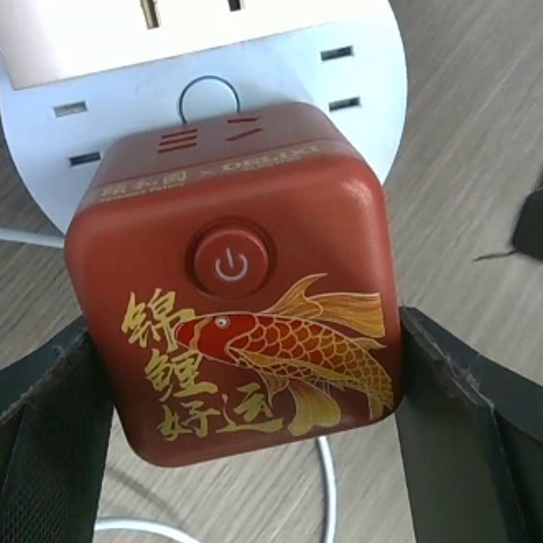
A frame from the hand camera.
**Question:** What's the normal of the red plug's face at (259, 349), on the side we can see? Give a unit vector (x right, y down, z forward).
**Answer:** (0.09, 0.40, -0.91)

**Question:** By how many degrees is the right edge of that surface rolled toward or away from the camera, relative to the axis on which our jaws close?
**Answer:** Away from the camera by 5°.

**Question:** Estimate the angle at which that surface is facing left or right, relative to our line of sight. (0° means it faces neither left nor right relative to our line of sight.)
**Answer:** Right by 5°.

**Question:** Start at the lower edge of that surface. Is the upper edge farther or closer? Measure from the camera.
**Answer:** Closer.

